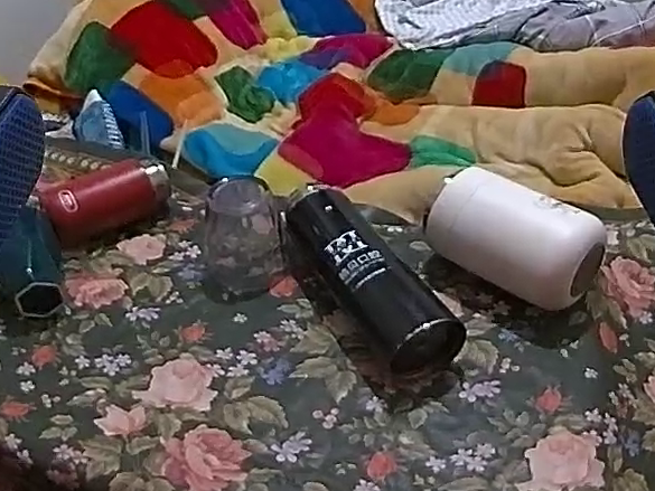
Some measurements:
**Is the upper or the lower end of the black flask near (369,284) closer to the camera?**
lower

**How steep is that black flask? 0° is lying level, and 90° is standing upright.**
3°

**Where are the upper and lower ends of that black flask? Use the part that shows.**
(292,200) and (448,365)

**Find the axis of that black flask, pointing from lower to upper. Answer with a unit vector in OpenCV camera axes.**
x=-0.46, y=-0.53, z=0.71

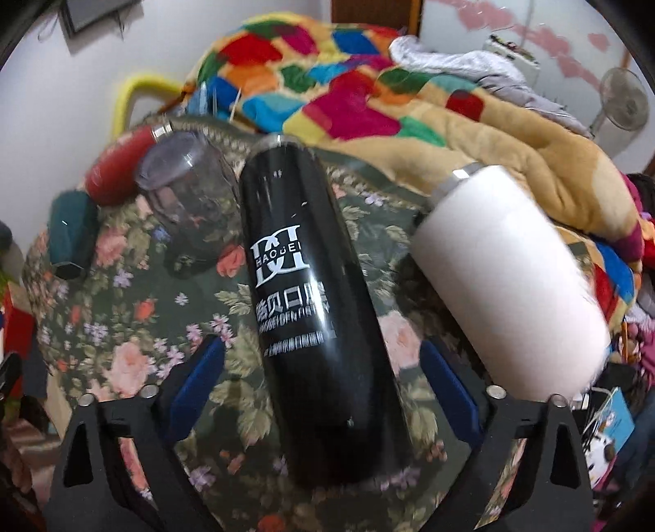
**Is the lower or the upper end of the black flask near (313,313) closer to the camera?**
lower

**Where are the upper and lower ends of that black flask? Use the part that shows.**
(277,138) and (355,486)

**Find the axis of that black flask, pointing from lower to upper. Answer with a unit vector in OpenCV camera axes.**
x=-0.23, y=-0.88, z=0.41

